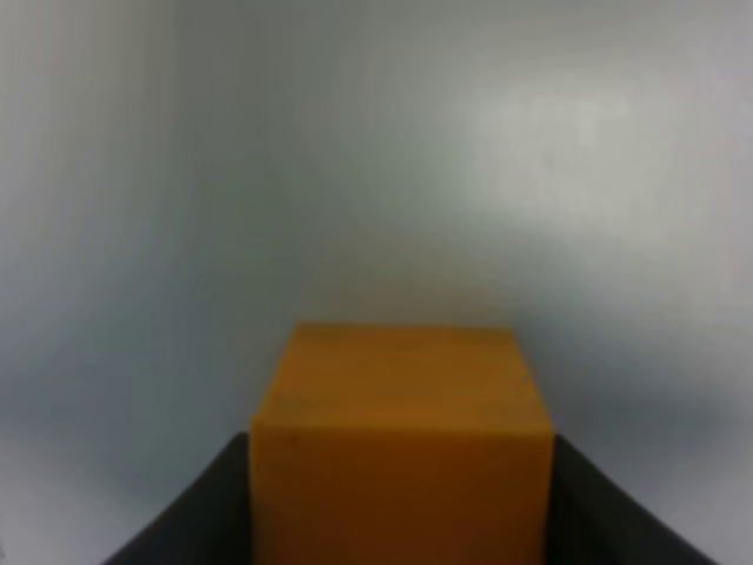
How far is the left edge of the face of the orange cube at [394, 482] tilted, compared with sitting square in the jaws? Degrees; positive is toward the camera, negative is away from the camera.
3
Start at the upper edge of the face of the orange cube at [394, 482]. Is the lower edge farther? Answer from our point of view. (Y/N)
Y
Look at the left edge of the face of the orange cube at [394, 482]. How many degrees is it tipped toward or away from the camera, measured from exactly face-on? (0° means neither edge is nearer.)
5° toward
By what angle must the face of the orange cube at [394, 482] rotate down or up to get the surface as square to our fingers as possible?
turn it 11° down
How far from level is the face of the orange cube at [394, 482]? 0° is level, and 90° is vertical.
8°
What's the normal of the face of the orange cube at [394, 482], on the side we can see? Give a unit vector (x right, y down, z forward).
(0.05, 0.21, -0.98)
